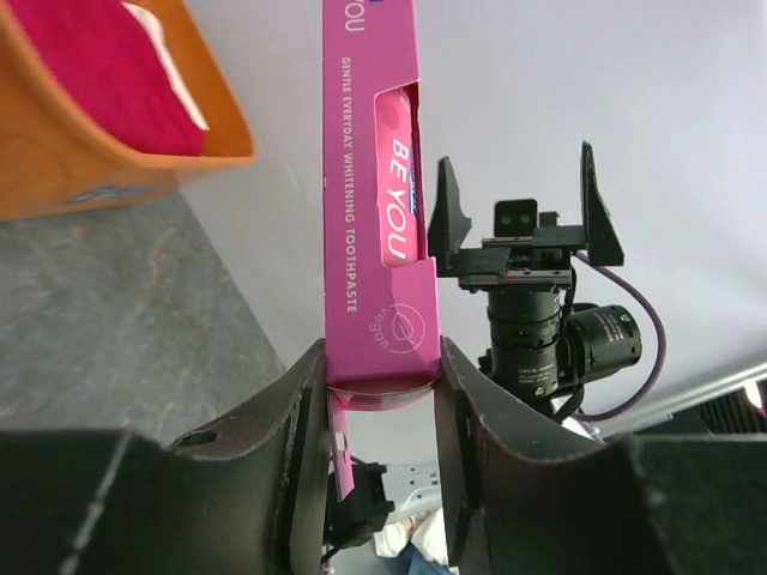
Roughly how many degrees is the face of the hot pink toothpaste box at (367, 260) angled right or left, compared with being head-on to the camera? Left by 7°.
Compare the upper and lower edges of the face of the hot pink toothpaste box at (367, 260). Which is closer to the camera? Lower.
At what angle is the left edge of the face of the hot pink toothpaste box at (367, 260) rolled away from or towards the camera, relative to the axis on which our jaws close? Away by 3°.
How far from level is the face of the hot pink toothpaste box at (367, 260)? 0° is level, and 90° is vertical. 78°.
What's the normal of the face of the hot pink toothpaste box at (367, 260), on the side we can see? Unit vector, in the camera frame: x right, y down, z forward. (-0.08, -0.29, -0.95)
